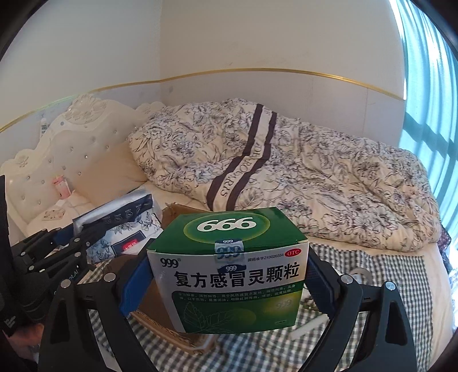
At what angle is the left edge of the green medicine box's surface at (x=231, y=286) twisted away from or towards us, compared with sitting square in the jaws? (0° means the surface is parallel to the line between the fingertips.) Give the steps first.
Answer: Normal (right, down, forward): x=-0.02, y=0.06, z=-1.00
Line between the fingertips: x=1.00, y=0.00, z=0.00
Result: Away from us by 1°
